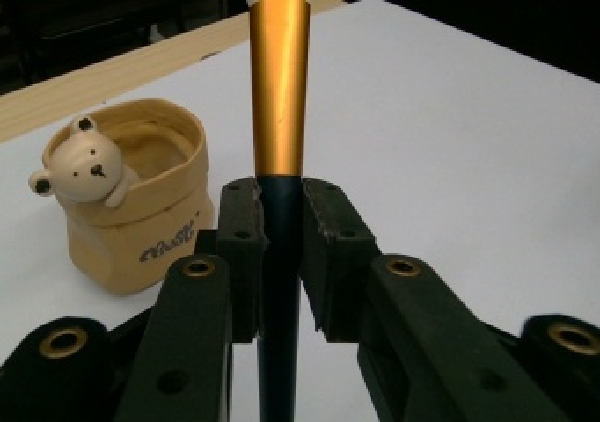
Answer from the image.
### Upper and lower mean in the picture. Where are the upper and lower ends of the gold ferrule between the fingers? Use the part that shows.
279,0 and 278,175

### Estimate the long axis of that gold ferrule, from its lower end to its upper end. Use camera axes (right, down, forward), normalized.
x=0.01, y=-1.00, z=-0.09

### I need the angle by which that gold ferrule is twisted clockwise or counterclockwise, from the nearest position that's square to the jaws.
0°

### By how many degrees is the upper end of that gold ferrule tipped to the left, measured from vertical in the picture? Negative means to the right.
0

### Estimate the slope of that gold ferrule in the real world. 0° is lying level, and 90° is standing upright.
45°

